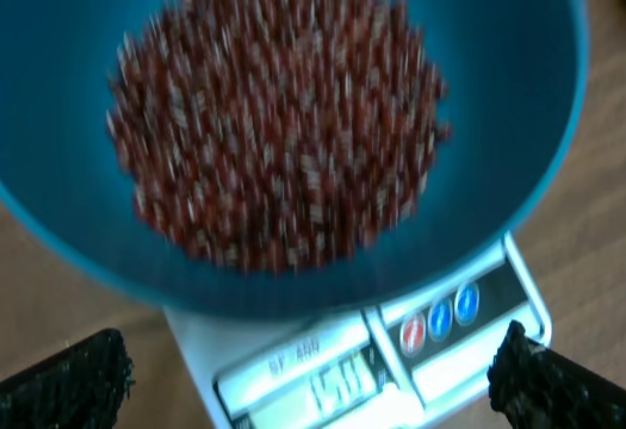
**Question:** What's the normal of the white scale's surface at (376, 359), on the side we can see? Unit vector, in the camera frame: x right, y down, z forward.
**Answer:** x=0.12, y=-0.11, z=-0.99

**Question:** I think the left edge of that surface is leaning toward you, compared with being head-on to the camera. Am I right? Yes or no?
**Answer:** Yes

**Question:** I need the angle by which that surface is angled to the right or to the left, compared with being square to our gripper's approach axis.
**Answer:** 9° right

